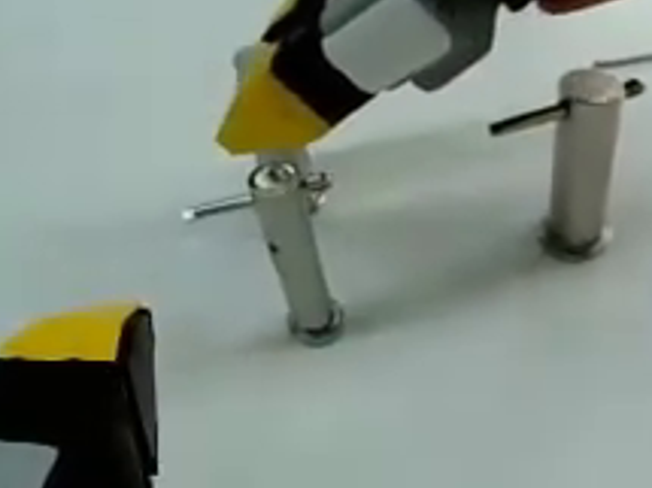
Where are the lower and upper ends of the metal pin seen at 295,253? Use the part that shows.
322,344 and 270,162

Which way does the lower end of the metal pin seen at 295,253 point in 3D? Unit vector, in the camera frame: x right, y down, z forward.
(0.15, 0.68, 0.72)

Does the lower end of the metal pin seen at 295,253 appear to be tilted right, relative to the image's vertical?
Yes.

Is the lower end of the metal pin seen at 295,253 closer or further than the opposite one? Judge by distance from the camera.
Further.

